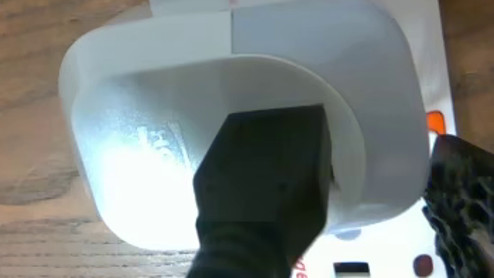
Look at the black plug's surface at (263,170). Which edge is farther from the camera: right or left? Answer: left
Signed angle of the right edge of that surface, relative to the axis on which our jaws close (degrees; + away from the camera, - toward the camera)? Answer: -11
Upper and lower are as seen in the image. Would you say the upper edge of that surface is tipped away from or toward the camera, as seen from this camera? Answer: away
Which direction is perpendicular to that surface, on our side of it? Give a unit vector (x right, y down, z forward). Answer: (-0.14, -0.89, -0.43)
